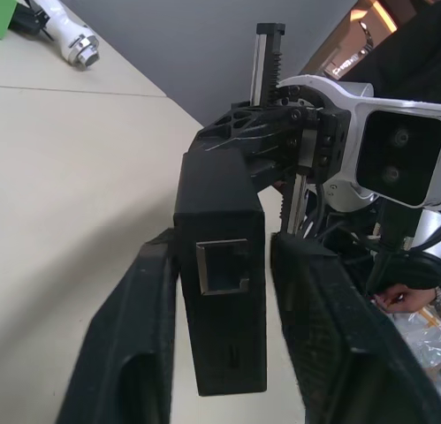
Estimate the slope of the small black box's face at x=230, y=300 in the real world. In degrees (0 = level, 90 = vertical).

84°

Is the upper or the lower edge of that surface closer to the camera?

upper

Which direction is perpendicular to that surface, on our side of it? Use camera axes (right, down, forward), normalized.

x=0.01, y=0.38, z=-0.92

